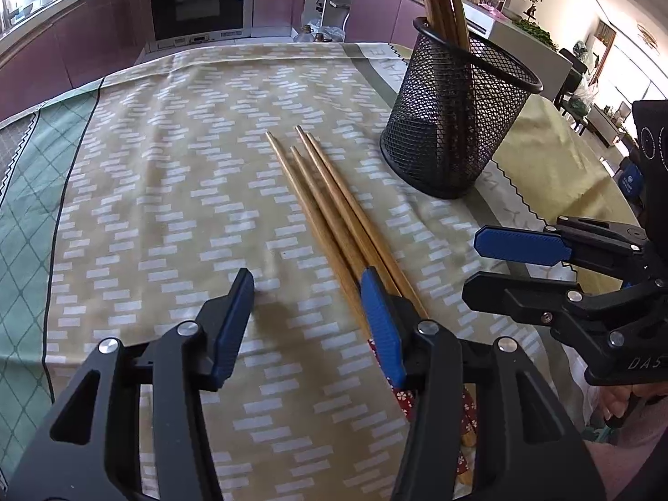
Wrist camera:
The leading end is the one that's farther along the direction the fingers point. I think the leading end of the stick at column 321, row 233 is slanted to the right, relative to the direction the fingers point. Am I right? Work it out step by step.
Ends: upper column 269, row 130; lower column 373, row 335
Axis, lower to upper (right, down, forward): (-0.43, -0.83, 0.36)
Fingers: (-0.10, -0.42, 0.90)
Result: No.

